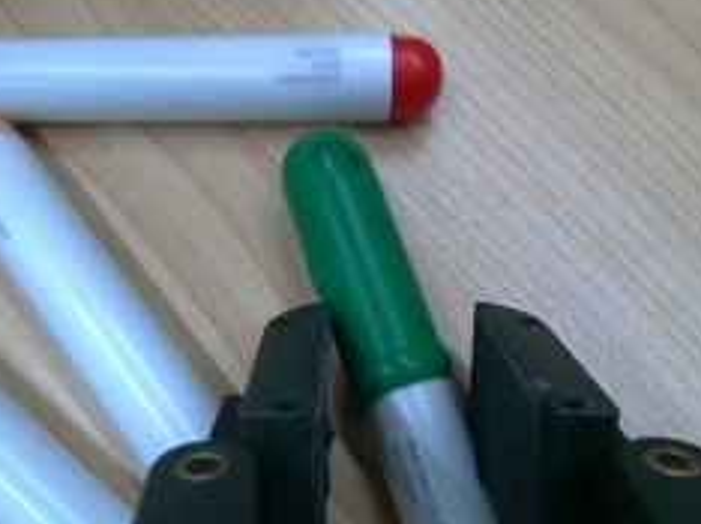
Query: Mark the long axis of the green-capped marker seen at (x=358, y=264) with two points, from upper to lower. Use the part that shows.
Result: (x=307, y=134) and (x=408, y=390)
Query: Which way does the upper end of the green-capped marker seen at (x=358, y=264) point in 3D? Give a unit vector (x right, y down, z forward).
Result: [-0.34, -0.88, 0.32]
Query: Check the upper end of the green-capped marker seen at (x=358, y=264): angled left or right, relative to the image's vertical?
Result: left
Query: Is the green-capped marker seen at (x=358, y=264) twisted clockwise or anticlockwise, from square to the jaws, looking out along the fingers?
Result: anticlockwise
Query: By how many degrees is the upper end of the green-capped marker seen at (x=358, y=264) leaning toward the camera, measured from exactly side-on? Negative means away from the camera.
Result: -19
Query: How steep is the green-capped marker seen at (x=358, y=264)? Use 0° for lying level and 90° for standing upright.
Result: 1°
